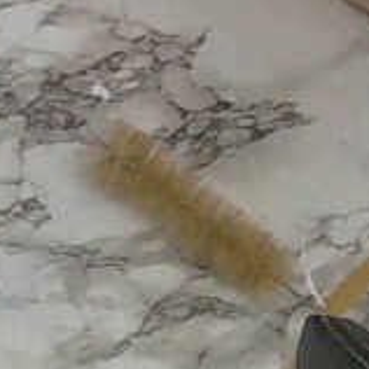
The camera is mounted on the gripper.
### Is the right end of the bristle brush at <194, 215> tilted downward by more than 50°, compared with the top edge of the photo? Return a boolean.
False

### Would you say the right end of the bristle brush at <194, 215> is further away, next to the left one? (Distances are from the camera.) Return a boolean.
True

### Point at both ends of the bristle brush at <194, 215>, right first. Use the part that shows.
<289, 293> and <102, 138>

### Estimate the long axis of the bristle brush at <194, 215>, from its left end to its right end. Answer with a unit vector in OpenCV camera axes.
[0.76, 0.63, 0.12]

